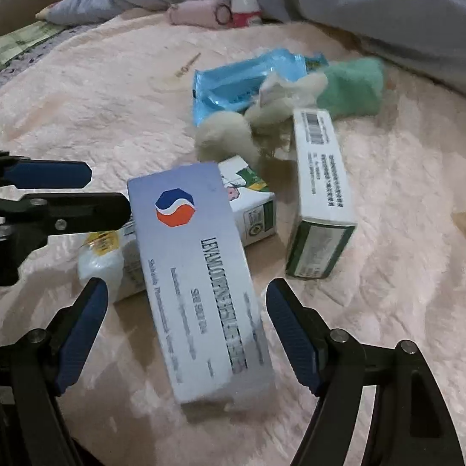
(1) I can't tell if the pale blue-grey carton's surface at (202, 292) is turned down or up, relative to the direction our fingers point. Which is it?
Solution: Up.
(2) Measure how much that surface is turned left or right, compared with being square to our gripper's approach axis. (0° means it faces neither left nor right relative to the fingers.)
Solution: Left by 4 deg.
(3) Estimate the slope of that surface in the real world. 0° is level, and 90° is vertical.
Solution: 24 deg.
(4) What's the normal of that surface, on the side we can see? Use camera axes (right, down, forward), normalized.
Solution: [0.13, -0.24, -0.96]
